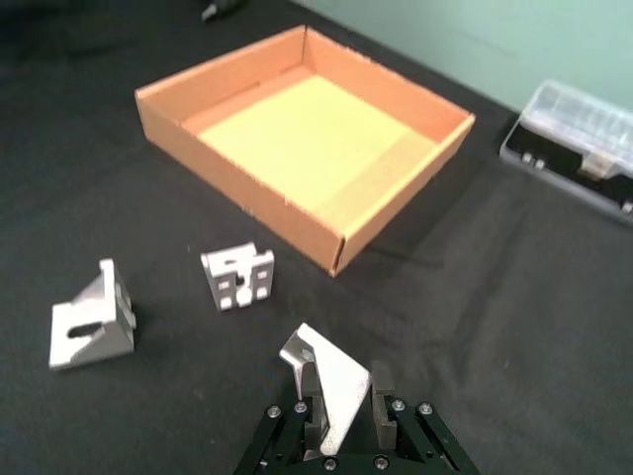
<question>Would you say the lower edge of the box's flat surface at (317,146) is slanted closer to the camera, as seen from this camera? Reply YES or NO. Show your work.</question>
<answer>Normal (right, down, forward): [0.16, -0.62, -0.77]
Result: YES</answer>
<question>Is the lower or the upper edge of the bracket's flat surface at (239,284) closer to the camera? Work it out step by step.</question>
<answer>Normal (right, down, forward): [0.40, 0.76, -0.52]
Result: Upper</answer>
